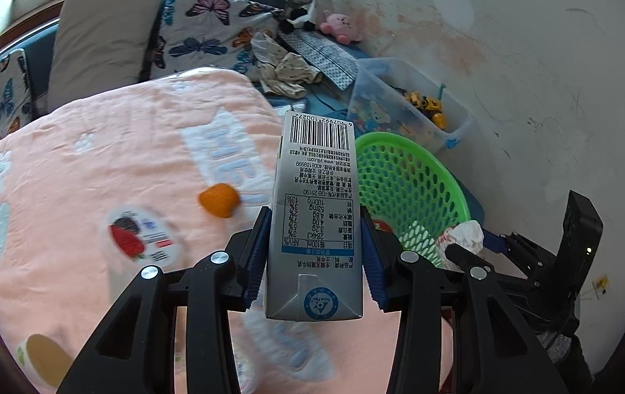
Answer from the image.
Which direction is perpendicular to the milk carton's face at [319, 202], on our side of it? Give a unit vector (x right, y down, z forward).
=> x=0.16, y=-0.34, z=-0.93
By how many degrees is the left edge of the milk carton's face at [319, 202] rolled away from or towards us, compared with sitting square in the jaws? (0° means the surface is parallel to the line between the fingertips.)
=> 8° towards us
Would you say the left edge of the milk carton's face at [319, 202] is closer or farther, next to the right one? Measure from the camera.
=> closer
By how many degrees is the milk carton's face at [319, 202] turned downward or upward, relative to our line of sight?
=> 19° upward
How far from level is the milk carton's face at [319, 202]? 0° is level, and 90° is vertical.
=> 14°
